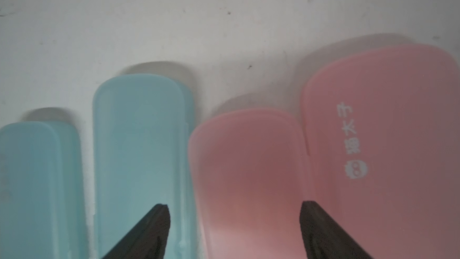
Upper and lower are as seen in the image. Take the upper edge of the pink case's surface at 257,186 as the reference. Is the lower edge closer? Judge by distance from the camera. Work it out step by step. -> Normal (right, down, forward): (-0.12, 0.10, -0.99)
Result: no
